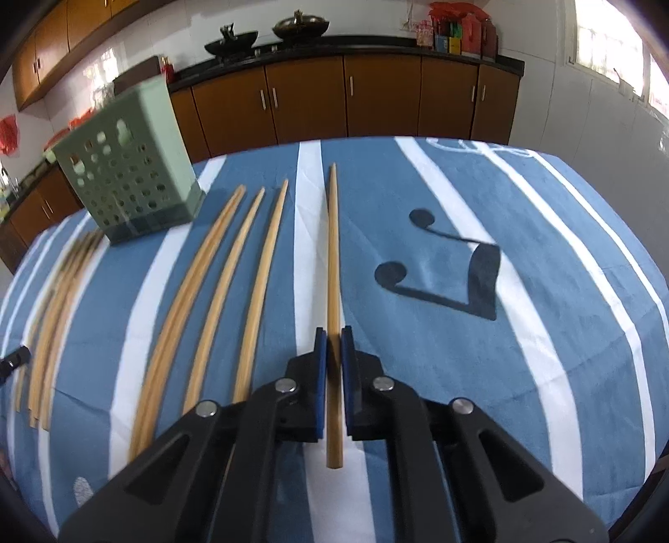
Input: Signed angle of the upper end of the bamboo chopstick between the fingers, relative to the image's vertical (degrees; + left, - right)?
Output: 1
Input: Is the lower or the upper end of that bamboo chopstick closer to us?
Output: lower
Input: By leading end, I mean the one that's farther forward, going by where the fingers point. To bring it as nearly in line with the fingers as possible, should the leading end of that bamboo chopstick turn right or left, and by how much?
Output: 0 degrees
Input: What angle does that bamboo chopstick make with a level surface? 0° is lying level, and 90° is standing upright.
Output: 1 degree
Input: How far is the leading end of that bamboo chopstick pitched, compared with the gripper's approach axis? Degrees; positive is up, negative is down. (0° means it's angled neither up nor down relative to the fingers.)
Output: 34
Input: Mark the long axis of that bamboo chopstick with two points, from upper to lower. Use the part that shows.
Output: (332, 163) and (335, 468)
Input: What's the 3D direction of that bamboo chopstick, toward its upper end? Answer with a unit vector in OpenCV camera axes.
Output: [-0.01, -0.75, 0.66]
